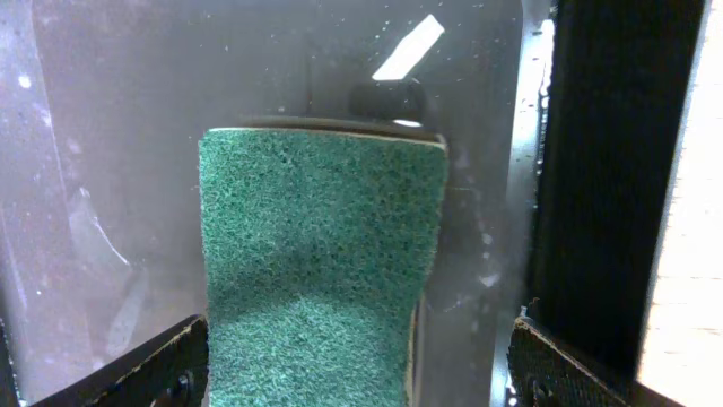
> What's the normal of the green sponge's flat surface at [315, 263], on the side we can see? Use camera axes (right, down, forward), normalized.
[-0.01, 0.23, -0.97]
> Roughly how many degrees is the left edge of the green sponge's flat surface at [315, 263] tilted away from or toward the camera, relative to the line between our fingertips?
1° away from the camera
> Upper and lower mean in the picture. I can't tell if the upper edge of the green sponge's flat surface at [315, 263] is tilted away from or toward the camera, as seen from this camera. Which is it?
Toward the camera
